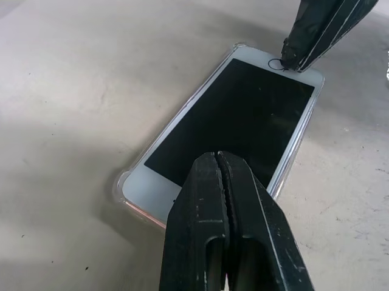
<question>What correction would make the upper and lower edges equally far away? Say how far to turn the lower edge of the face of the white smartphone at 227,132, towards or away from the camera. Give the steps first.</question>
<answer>Normal (right, down, forward): (0.04, -0.53, -0.84)
Result: turn it 36 degrees away from the camera</answer>
